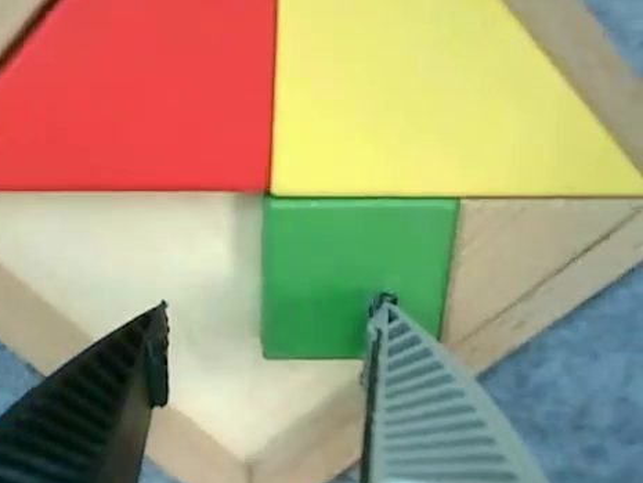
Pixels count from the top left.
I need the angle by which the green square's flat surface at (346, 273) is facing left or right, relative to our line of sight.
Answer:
10 degrees right
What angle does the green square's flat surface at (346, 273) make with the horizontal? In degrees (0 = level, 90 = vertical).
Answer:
1 degree
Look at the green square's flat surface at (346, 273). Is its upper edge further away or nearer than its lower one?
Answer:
nearer
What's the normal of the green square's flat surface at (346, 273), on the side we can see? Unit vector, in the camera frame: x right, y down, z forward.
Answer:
(0.13, 0.42, -0.90)
